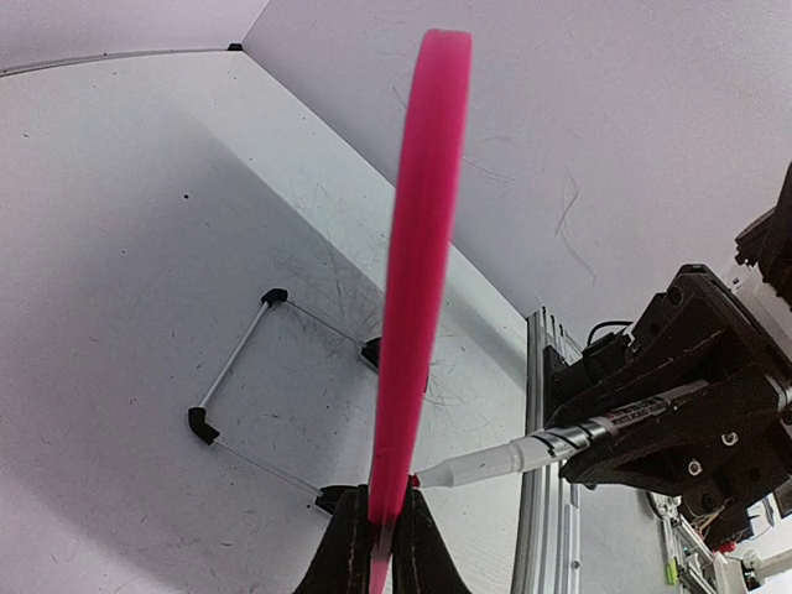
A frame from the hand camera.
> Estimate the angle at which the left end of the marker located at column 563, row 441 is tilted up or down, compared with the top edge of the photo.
Down by 19°
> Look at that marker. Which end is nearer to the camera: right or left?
Left
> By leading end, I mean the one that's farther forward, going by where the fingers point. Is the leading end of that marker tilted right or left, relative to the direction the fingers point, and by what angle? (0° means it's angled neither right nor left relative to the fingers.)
Right by 74°
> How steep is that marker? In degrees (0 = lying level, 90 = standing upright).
32°
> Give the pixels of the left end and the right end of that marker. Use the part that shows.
column 414, row 484 and column 706, row 381
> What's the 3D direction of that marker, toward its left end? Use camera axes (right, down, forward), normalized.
[-0.96, 0.11, -0.27]
